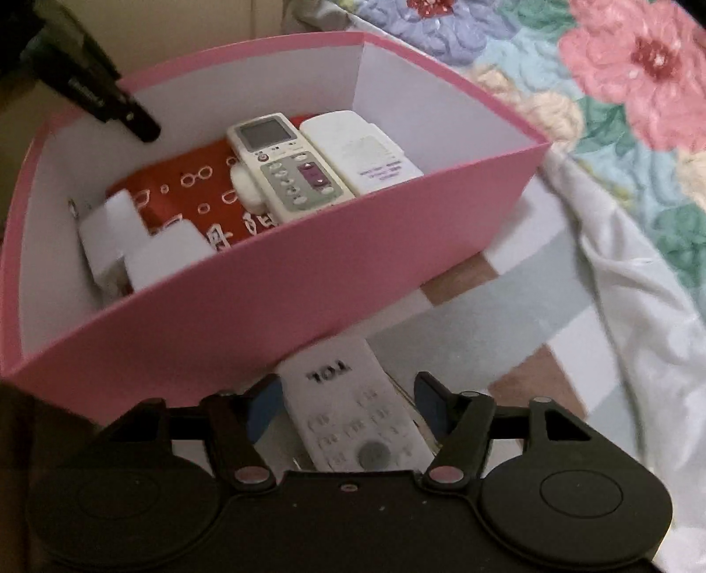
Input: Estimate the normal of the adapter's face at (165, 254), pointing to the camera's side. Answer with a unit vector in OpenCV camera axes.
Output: [0.10, -0.53, -0.84]
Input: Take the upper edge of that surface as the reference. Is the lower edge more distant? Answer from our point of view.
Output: no
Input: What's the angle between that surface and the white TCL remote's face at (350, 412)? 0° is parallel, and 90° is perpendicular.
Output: 1°
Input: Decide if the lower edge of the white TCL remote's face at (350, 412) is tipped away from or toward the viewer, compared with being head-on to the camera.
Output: toward
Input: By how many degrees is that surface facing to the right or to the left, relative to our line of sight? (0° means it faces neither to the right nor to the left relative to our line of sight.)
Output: right by 4°
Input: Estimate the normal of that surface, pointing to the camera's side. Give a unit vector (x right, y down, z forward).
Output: [0.08, -0.52, -0.85]
